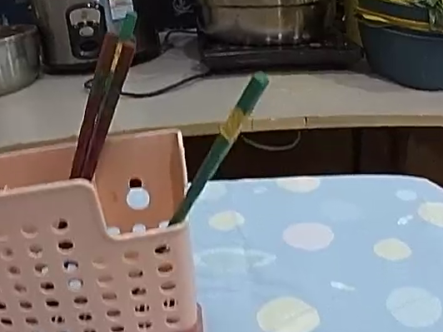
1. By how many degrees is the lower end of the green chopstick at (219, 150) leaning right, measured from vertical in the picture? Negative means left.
-31
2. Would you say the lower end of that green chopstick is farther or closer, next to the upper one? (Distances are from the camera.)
farther
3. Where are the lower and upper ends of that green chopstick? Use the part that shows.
(173, 226) and (264, 73)
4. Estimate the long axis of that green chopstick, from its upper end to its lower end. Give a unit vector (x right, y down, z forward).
[-0.41, 0.65, 0.64]
